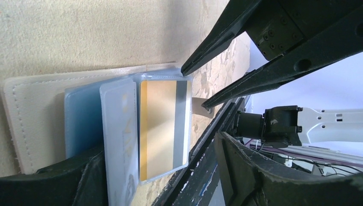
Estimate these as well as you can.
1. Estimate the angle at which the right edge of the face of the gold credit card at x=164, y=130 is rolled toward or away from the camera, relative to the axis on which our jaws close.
away by 44 degrees
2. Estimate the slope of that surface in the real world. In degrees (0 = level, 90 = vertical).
17 degrees
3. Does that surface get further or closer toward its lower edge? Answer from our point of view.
further
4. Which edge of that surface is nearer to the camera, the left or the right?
left
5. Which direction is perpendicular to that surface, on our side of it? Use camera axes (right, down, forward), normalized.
(0.69, 0.22, -0.69)
